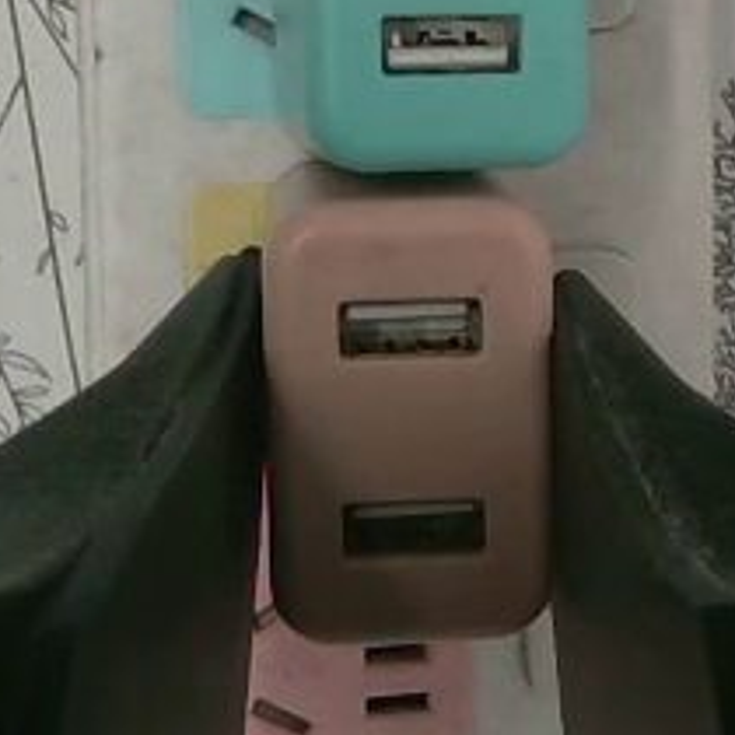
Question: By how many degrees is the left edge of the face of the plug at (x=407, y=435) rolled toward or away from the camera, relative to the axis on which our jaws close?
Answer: Toward by 4°.

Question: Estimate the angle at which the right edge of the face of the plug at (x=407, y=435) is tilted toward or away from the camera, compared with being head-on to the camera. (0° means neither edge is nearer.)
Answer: Away by 3°.

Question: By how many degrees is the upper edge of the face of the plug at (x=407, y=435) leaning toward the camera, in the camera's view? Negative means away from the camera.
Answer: 15

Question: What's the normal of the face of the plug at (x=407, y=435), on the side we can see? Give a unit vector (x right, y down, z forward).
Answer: x=0.02, y=0.22, z=-0.98

